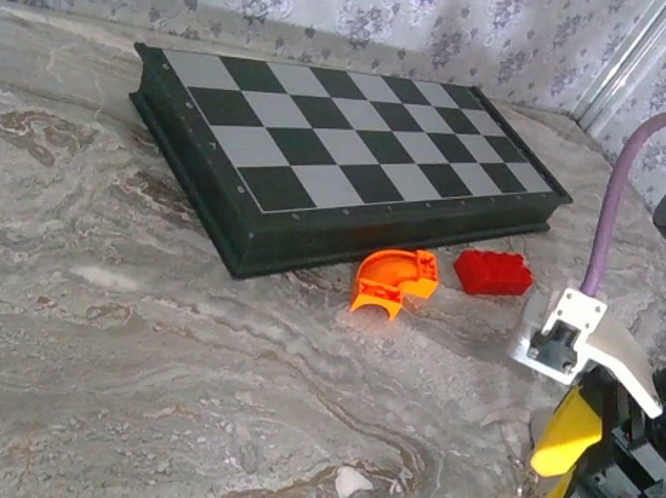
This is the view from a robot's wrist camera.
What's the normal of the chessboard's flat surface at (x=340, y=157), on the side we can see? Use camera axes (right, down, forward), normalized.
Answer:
[0.35, -0.67, -0.65]
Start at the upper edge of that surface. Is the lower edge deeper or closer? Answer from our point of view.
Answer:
Closer.
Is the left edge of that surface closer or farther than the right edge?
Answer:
Closer.
